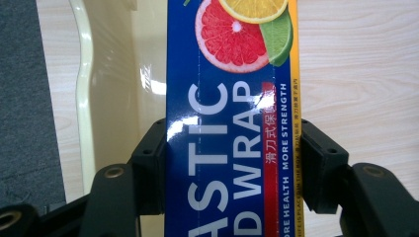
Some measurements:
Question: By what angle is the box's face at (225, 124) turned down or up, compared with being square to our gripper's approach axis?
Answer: Up by 22°

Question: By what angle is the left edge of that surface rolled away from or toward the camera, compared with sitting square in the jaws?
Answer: Toward by 2°

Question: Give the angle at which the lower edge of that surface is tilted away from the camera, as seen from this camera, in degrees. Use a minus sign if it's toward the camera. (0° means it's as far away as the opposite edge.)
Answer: -3

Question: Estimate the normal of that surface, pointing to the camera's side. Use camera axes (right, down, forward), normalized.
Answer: (0.04, -0.08, -1.00)

